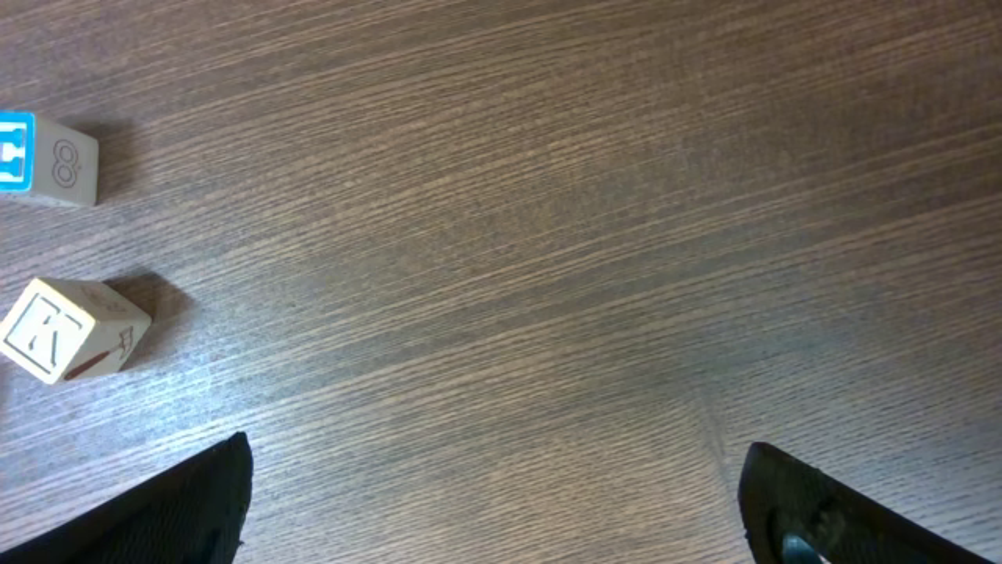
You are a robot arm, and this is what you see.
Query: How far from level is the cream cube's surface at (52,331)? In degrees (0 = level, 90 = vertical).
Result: 3 degrees
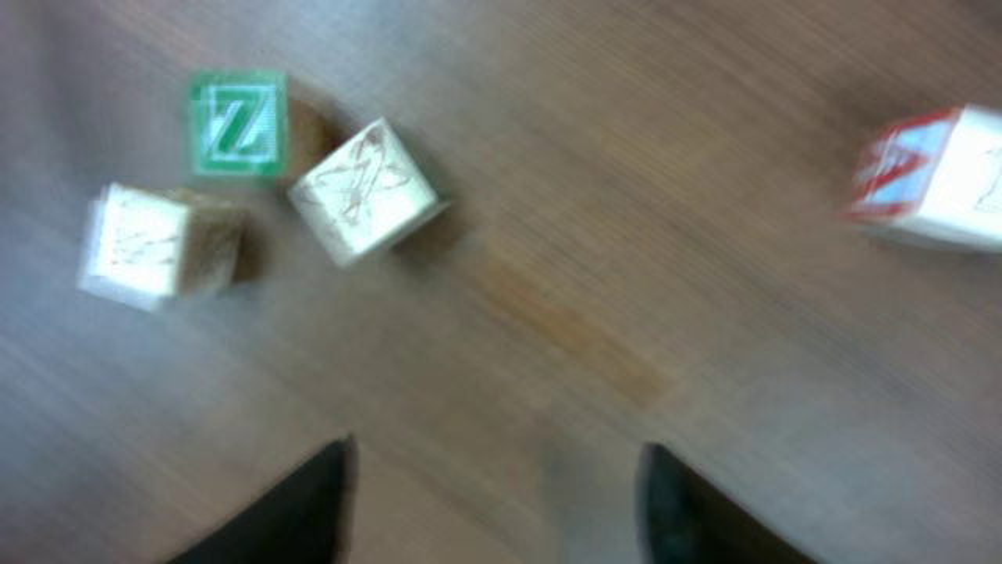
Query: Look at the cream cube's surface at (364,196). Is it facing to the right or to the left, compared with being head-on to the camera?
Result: Left
